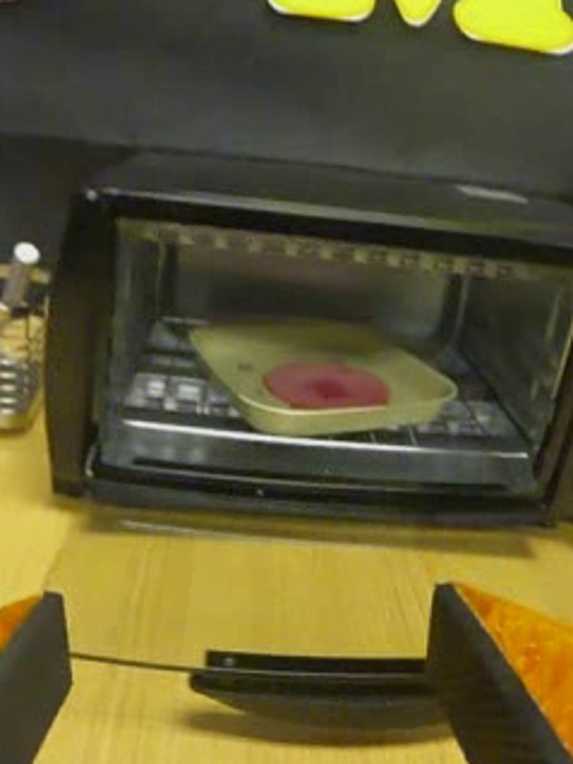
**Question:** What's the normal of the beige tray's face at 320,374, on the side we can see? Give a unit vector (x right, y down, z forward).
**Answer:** x=0.11, y=-0.89, z=-0.44

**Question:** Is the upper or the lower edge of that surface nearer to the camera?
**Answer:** lower

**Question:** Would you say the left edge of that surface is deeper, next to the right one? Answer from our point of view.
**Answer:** no

